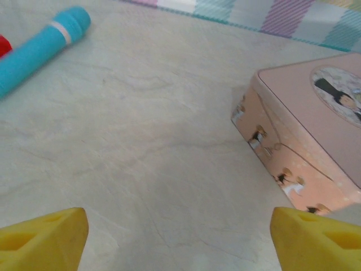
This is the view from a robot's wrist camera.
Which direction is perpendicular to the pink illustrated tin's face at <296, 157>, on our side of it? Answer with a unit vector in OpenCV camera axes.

(-0.88, 0.27, -0.40)

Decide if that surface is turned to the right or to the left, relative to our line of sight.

Left.

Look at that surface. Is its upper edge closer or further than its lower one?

Closer.

